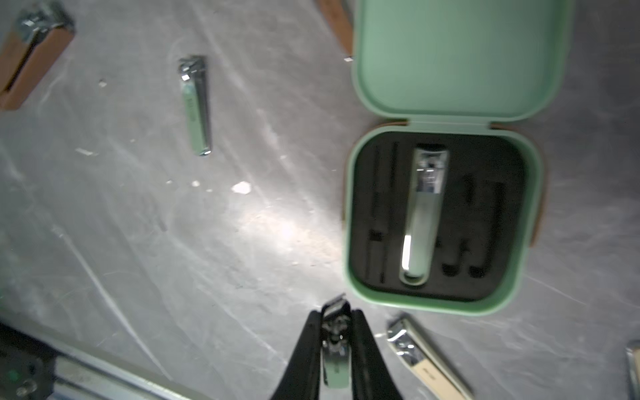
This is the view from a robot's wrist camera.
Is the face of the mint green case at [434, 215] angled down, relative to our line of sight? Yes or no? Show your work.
Normal (right, down, forward): [-0.13, 0.23, -0.96]
Result: Yes
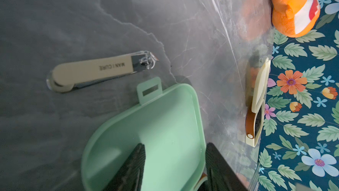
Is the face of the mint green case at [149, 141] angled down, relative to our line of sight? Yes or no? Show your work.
Normal (right, down, forward): [0.69, 0.17, -0.71]
Result: Yes
